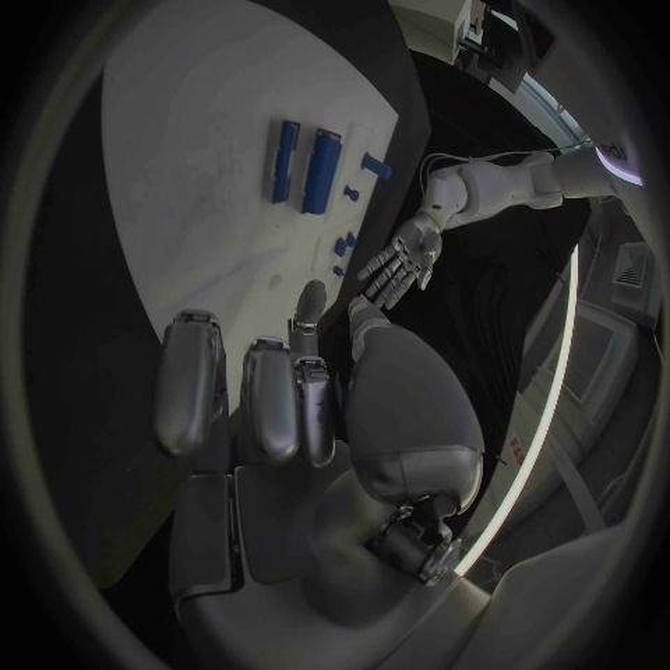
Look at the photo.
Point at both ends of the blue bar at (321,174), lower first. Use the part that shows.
(312,215) and (331,132)

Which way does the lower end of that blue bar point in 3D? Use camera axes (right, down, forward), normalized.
(-0.30, 0.61, 0.73)

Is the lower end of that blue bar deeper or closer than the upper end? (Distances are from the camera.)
deeper

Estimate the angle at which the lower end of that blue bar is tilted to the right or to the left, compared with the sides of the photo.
left by 13 deg

